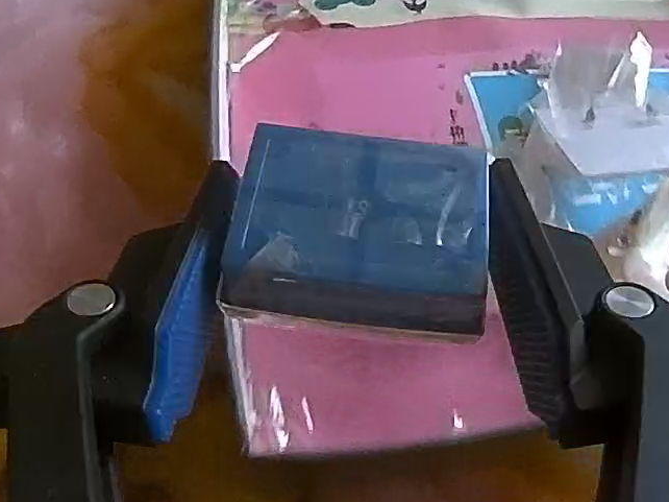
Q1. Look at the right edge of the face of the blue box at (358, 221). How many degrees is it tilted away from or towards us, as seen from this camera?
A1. 6 deg away

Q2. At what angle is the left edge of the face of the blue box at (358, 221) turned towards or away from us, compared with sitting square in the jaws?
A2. 5 deg towards

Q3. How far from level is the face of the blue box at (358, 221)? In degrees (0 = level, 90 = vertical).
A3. 8 deg

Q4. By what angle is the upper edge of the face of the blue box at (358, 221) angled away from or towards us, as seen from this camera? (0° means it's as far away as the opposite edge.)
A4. 26 deg away

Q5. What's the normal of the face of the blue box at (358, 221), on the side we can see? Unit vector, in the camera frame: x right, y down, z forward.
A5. [0.07, -0.40, -0.92]

